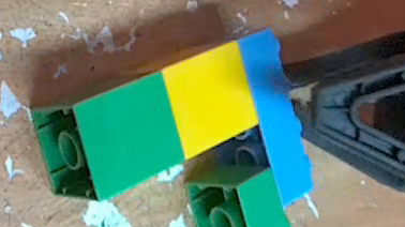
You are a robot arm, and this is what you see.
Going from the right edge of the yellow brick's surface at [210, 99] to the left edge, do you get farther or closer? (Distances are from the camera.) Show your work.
Normal (right, down, forward): [0.61, 0.00, -0.79]
Result: closer
